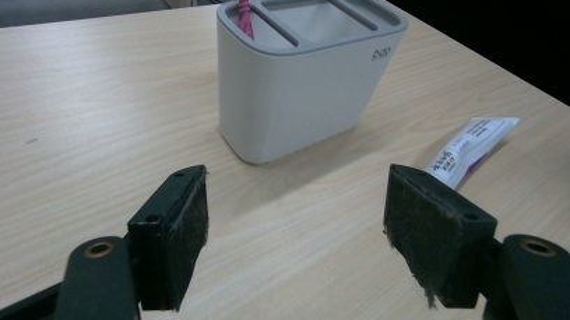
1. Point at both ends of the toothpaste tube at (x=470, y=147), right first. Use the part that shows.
(x=508, y=112) and (x=436, y=179)
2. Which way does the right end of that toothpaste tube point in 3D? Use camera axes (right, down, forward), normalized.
[0.73, -0.41, 0.55]
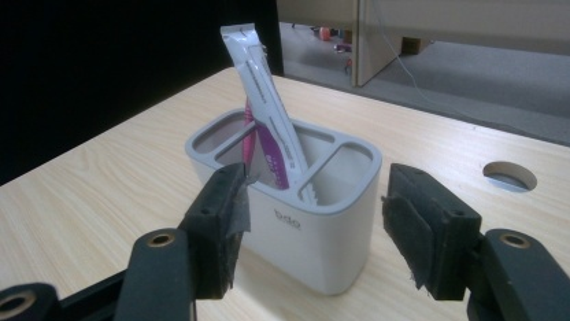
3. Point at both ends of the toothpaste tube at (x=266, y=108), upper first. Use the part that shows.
(x=236, y=22) and (x=293, y=185)
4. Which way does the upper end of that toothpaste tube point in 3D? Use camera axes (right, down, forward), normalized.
[-0.31, -0.88, -0.36]
